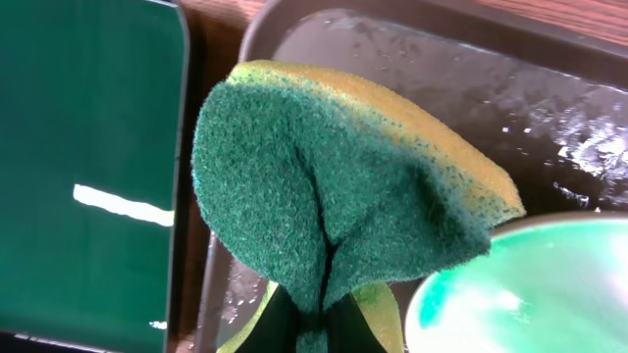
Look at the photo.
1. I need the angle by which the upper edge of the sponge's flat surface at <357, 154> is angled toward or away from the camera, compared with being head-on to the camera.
Toward by 4 deg
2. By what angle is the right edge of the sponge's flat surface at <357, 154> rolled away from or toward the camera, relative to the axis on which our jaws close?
Toward by 8 deg
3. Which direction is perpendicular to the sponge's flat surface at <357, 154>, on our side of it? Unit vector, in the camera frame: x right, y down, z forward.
(-0.14, 0.14, -0.98)
